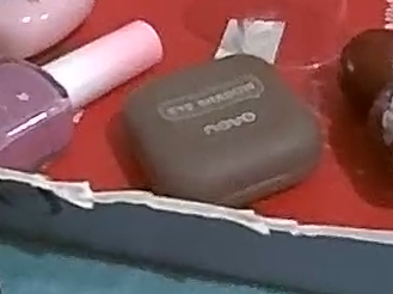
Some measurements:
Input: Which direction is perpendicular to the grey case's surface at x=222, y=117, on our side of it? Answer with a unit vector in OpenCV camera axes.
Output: x=-0.07, y=-0.69, z=-0.72
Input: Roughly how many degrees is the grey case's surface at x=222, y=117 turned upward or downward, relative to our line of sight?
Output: 46° upward
